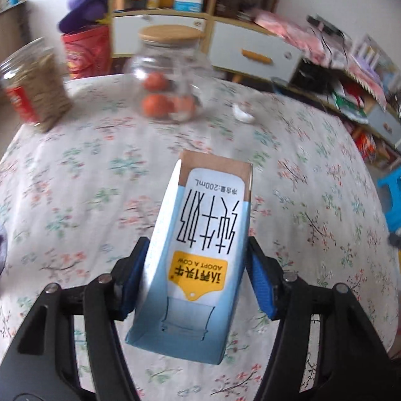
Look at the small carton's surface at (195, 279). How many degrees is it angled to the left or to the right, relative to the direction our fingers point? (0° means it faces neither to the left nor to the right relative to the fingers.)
right by 6 deg
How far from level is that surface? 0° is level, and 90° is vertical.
4 deg
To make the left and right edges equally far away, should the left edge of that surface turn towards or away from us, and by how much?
turn it away from us by 5 deg
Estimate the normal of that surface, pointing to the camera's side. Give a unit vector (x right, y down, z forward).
x=0.11, y=-0.43, z=-0.90
